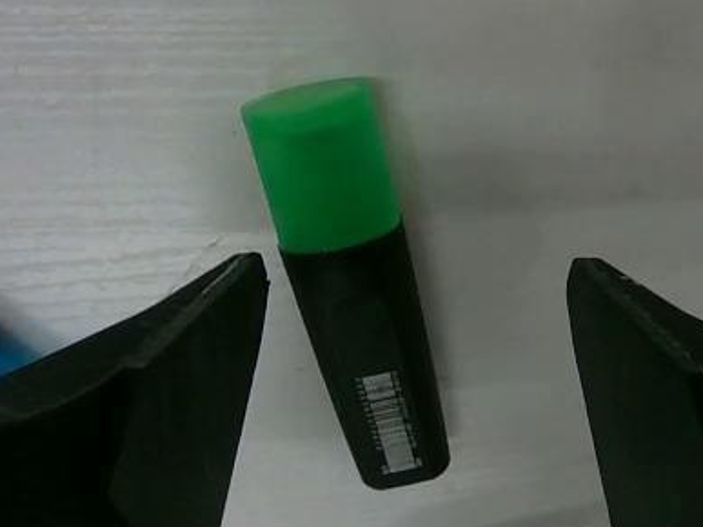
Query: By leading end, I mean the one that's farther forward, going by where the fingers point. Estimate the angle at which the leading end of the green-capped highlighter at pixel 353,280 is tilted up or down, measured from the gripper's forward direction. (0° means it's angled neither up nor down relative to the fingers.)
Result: up by 65 deg
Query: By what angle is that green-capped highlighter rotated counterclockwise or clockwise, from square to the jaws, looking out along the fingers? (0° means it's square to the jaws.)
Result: counterclockwise by 12 deg
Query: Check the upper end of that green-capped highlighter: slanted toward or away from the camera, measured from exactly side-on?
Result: toward
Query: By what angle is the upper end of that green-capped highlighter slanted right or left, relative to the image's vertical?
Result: left by 16 deg
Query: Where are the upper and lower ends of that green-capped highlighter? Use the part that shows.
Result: 299,86 and 410,485
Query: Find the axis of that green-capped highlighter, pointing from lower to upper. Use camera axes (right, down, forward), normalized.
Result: x=-0.24, y=-0.84, z=-0.49
